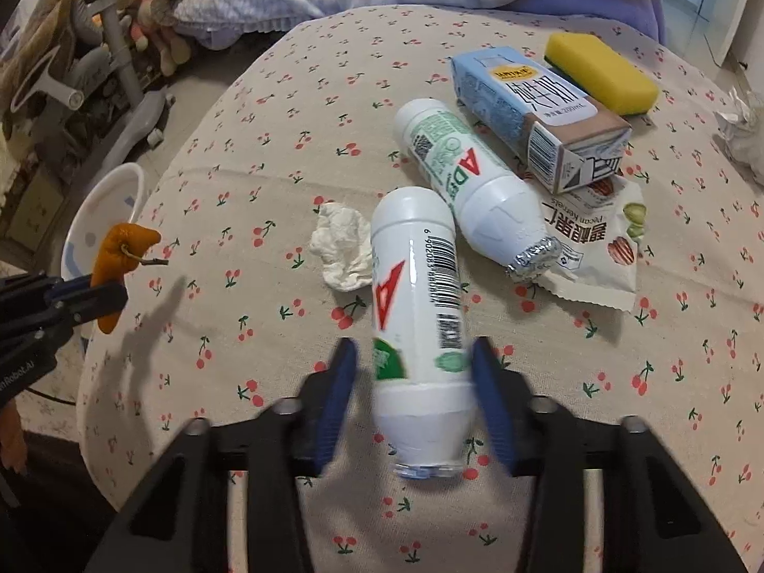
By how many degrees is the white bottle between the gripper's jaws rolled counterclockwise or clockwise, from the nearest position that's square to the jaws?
5 degrees counterclockwise.

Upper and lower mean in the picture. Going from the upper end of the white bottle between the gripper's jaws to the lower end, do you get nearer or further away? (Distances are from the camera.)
Nearer.

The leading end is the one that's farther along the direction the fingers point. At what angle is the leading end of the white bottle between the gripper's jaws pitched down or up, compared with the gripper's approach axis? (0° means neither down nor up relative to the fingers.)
52 degrees up.

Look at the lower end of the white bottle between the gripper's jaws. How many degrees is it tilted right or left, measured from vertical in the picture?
4 degrees right.

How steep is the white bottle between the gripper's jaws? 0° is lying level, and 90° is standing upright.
2 degrees.

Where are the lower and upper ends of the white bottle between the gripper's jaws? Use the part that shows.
(428,478) and (408,186)

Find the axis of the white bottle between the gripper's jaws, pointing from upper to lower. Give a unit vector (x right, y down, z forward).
[0.03, 0.94, -0.33]

